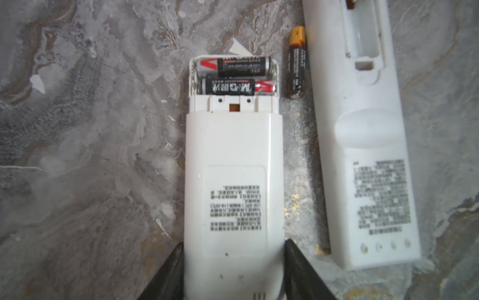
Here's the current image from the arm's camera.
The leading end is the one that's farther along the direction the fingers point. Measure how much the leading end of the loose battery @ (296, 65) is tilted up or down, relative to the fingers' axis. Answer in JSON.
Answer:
{"direction": "up", "degrees": 59}
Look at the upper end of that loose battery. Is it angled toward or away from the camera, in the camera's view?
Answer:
away
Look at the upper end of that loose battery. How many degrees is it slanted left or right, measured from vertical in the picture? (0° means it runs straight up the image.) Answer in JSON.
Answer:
{"direction": "right", "degrees": 4}
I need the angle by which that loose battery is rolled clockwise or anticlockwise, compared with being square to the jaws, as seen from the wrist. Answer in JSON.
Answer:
{"direction": "clockwise", "degrees": 7}
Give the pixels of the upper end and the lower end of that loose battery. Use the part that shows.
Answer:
(299, 25) and (294, 99)
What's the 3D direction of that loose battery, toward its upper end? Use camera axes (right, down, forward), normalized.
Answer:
(0.10, -0.99, 0.11)
